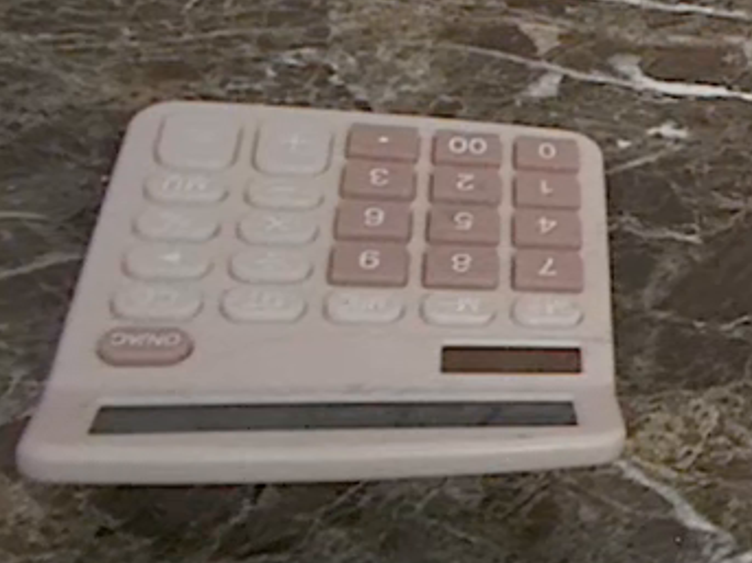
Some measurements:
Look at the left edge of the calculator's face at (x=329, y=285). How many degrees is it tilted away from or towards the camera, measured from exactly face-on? towards the camera by 5°
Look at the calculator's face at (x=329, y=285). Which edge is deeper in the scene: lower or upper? the upper edge
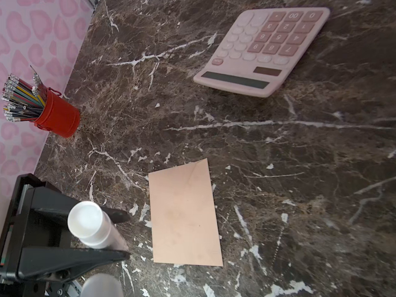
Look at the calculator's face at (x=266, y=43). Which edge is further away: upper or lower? the upper edge
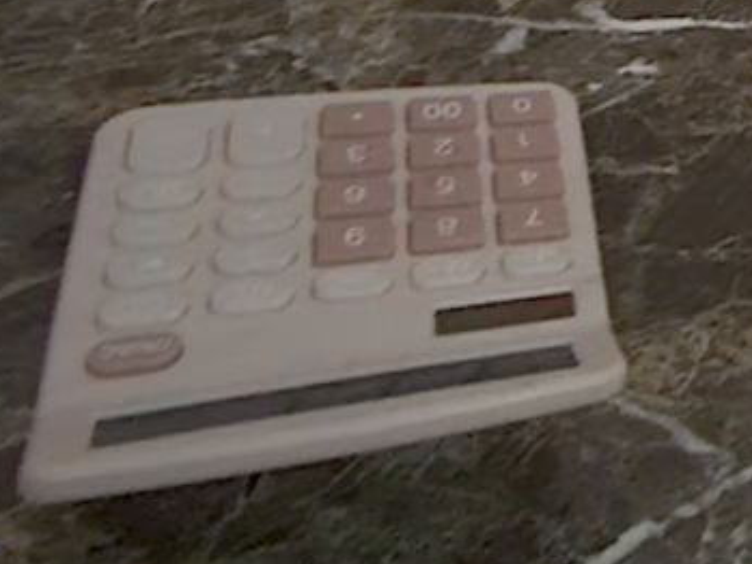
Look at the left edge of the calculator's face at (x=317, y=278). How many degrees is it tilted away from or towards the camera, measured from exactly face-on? towards the camera by 3°
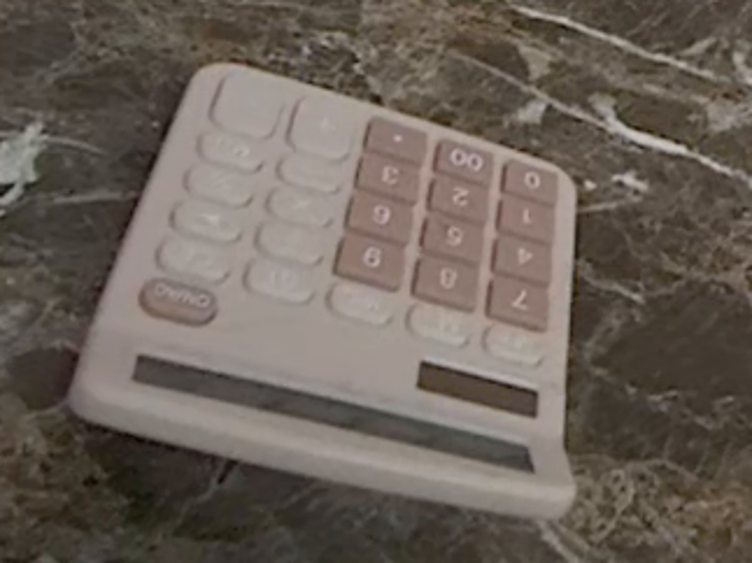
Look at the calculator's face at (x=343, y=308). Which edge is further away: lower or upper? the upper edge
